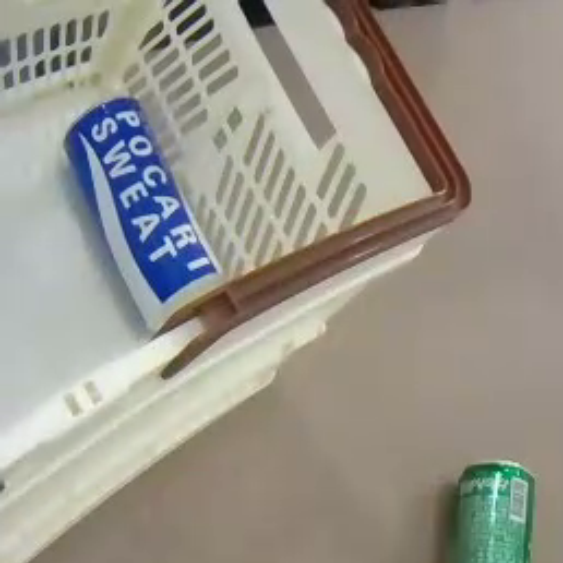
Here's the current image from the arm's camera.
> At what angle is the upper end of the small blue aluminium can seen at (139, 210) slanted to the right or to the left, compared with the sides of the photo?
25 degrees left
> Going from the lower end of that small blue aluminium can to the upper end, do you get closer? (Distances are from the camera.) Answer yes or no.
no
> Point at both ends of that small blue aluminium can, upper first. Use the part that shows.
(95, 106) and (190, 312)
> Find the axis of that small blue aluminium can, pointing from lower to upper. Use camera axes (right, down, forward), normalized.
[-0.49, -0.84, 0.21]
